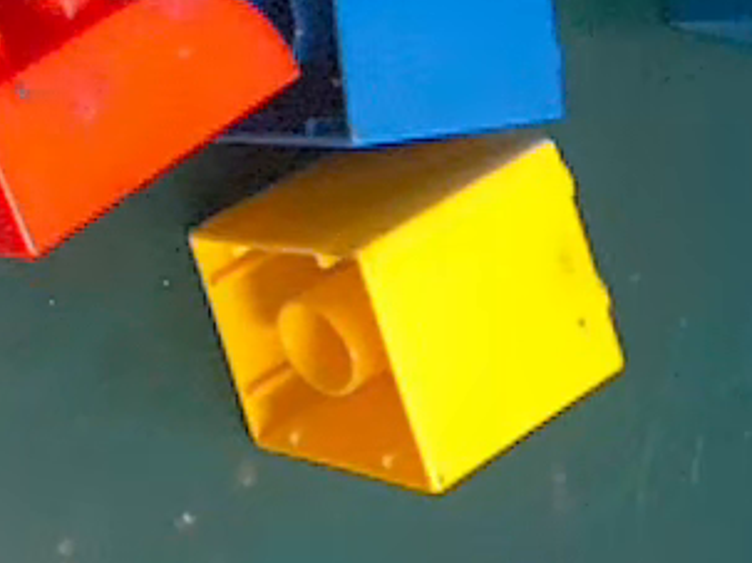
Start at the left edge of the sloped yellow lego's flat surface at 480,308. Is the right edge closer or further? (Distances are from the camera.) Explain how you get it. Normal (right, down, forward): x=0.72, y=0.11, z=-0.68
Result: further
